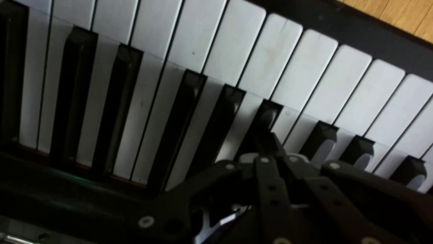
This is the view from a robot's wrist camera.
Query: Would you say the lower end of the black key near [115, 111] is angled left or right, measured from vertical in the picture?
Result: left
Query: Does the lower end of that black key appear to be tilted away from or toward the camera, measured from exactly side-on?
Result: away
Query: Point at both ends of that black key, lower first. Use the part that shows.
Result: [98, 176] and [131, 47]
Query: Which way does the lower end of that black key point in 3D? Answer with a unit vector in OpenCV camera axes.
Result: x=-0.38, y=0.83, z=0.41
